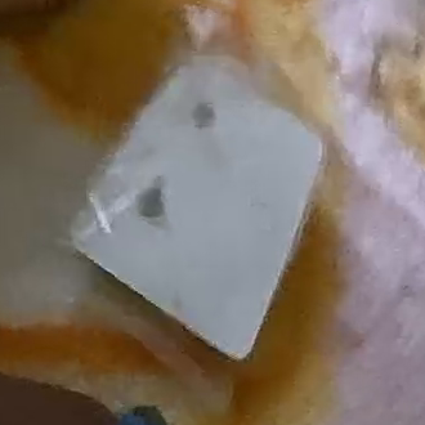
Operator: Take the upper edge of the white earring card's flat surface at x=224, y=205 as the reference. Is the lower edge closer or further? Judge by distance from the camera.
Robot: Closer.
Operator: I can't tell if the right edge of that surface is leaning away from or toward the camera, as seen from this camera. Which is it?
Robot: Away from the camera.
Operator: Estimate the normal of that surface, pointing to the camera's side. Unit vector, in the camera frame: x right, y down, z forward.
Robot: [0.61, -0.41, -0.68]
